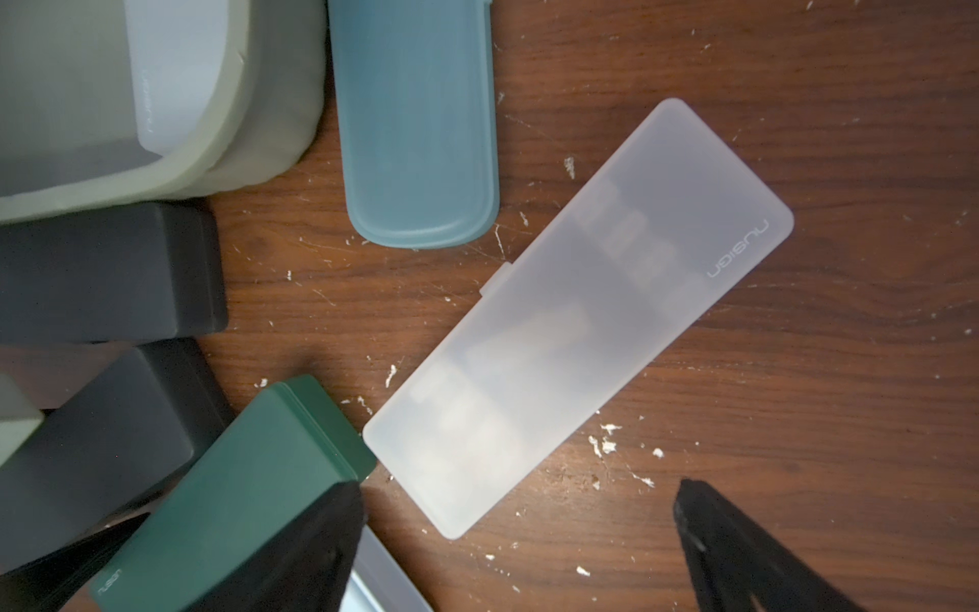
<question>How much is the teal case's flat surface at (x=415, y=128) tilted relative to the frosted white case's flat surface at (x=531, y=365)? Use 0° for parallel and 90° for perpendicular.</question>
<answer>2 deg.</answer>
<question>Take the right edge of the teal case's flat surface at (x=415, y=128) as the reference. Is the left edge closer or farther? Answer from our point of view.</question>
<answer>Farther.</answer>
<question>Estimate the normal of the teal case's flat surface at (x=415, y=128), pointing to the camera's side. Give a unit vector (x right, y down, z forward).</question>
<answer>(-0.17, 0.08, -0.98)</answer>
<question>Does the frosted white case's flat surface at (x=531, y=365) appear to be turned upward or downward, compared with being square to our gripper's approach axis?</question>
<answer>Upward.</answer>
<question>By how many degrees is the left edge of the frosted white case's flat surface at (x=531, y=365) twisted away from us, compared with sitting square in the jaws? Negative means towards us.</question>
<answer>9</answer>
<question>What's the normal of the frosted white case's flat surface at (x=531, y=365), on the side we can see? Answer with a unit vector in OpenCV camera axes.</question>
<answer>(-0.19, 0.06, -0.98)</answer>
